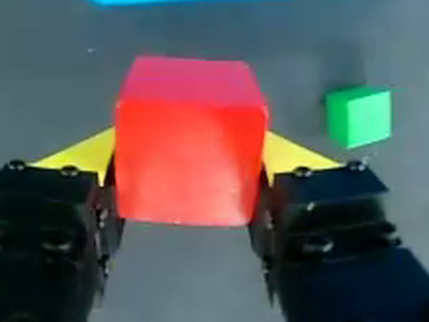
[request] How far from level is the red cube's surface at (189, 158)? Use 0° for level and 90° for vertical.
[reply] 9 deg
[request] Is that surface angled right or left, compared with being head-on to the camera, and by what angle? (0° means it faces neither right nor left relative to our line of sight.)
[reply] 0 deg
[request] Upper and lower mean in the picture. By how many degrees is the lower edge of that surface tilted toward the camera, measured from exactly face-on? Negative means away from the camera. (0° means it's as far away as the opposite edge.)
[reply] -26
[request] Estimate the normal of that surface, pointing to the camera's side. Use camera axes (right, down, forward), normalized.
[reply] x=0.06, y=0.44, z=-0.90
